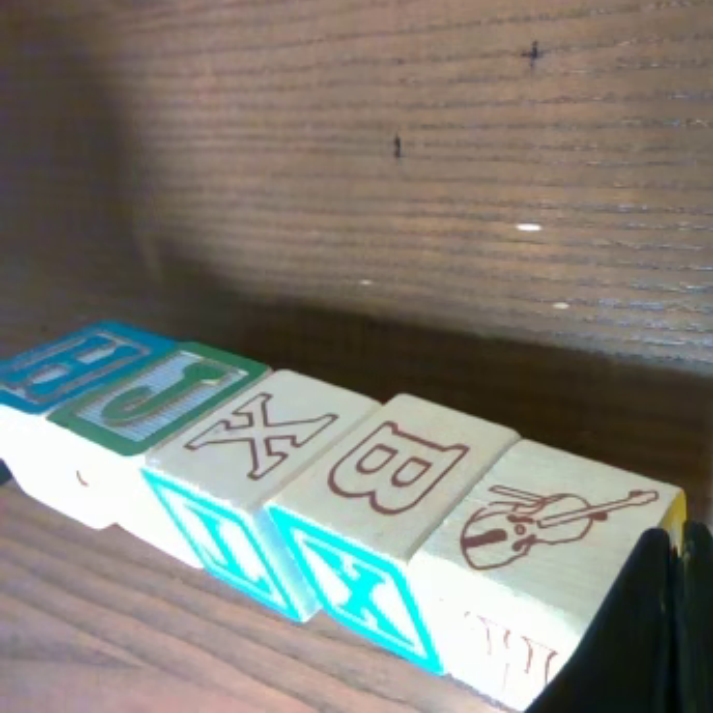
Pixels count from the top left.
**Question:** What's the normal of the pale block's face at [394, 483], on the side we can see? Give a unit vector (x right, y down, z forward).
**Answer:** [-0.25, -0.83, -0.50]

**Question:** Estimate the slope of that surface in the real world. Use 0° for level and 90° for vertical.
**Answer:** 63°

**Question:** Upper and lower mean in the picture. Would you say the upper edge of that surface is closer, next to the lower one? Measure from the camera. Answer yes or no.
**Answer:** No

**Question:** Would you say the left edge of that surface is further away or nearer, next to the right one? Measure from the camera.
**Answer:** Further away

